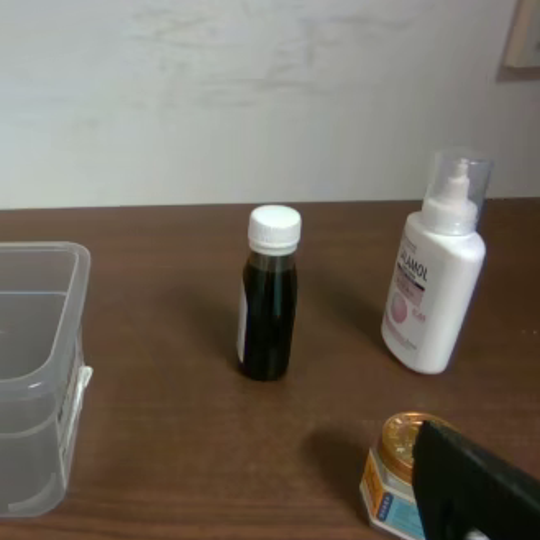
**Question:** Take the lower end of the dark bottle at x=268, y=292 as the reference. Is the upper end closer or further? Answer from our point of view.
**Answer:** closer

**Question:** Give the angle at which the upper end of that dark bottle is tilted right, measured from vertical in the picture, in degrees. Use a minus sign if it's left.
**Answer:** 5

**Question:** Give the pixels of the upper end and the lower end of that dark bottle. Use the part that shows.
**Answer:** x=275, y=205 and x=260, y=380

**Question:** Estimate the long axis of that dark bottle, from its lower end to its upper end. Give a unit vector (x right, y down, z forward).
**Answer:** [0.07, -0.89, -0.45]

